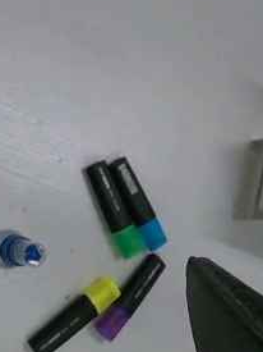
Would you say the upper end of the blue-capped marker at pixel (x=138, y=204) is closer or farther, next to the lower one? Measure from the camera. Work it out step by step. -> Ends: upper (x=116, y=160); lower (x=159, y=248)
Axis, lower to upper (right, down, forward): (-0.44, -0.88, -0.19)
Result: closer
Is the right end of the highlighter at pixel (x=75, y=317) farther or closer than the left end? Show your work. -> Ends: right (x=115, y=284); left (x=33, y=351)
Axis, left to right (right, down, forward): (0.70, -0.50, 0.51)
Result: farther
